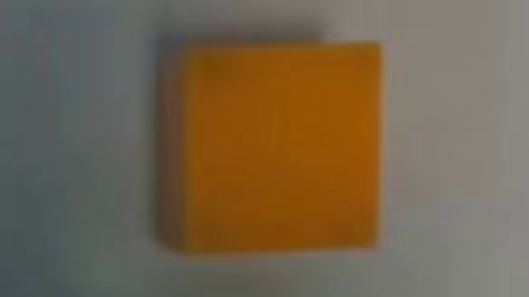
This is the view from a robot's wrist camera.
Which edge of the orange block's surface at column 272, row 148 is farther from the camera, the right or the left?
the right edge
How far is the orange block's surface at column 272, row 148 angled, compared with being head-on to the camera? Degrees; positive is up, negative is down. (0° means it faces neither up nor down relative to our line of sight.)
4
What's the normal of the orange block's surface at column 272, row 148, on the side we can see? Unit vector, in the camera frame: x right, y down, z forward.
[0.17, -0.07, -0.98]
